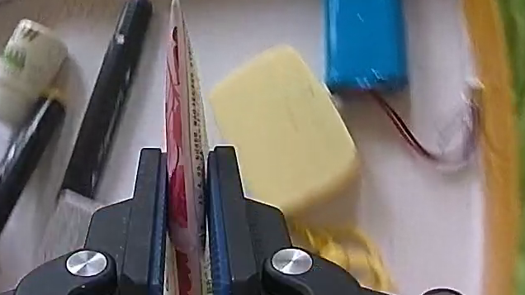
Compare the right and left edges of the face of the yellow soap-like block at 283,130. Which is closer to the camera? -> The right edge.
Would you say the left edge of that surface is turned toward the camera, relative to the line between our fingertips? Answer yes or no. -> No.
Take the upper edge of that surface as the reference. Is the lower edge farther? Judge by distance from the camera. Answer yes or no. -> No.
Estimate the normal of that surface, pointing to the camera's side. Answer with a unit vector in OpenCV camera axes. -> (-0.28, -0.23, -0.93)
